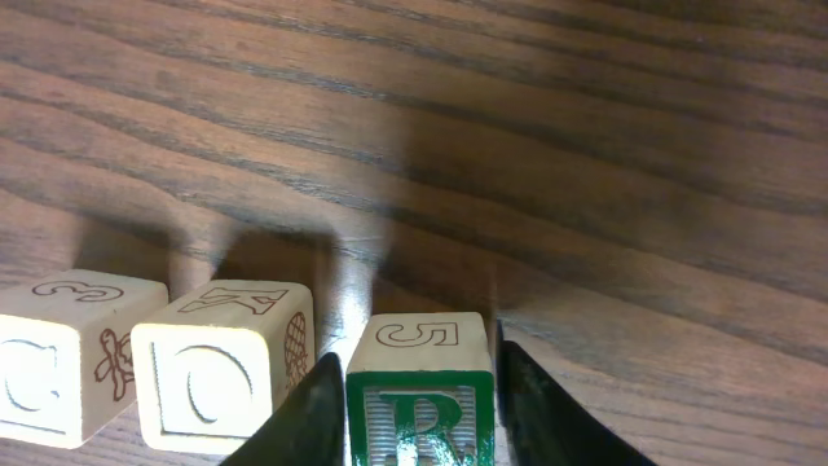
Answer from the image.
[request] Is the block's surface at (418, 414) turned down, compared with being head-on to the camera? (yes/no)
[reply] Yes.
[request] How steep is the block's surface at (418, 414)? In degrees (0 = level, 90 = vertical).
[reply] 6 degrees.
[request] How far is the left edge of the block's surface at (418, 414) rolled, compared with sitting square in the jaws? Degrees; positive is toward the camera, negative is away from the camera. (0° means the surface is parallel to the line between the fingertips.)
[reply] -3
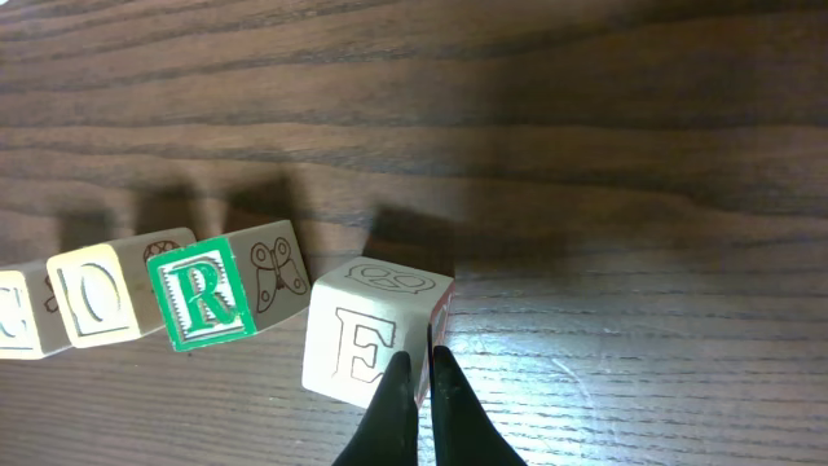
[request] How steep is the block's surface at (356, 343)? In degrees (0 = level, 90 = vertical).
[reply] 1 degree.
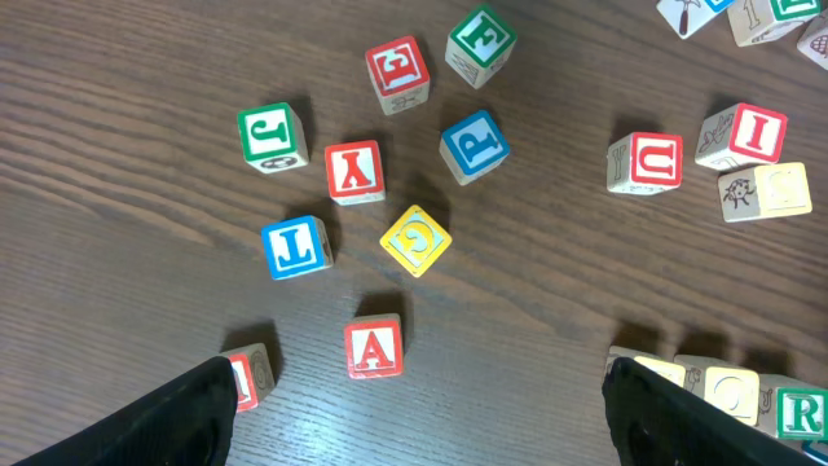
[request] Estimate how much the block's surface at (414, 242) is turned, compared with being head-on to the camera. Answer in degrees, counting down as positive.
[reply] -2
